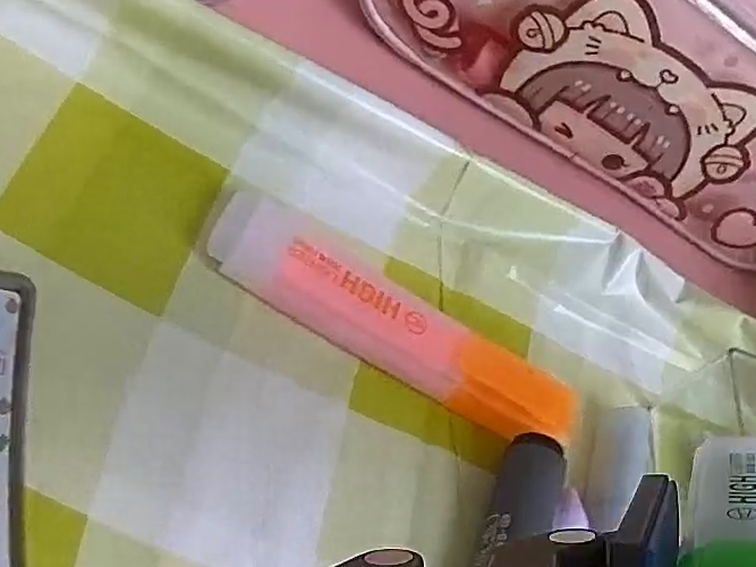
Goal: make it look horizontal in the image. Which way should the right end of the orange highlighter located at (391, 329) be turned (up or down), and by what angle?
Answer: Turn it 33 degrees up
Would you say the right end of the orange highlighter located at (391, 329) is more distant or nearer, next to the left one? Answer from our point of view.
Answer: More distant
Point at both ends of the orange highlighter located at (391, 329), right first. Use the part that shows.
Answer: (568, 439) and (220, 213)
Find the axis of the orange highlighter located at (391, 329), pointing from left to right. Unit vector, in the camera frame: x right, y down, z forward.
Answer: [0.83, 0.54, 0.14]
